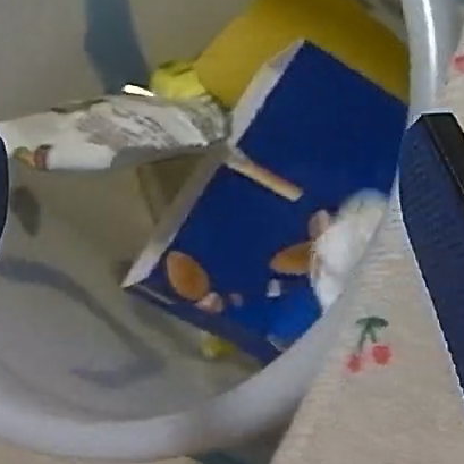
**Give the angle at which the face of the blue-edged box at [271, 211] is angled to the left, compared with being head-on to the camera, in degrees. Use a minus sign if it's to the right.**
-17

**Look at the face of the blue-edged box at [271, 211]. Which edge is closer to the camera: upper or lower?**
The upper edge.

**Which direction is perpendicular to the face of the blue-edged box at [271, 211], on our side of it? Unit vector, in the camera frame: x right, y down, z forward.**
x=0.23, y=0.32, z=-0.92

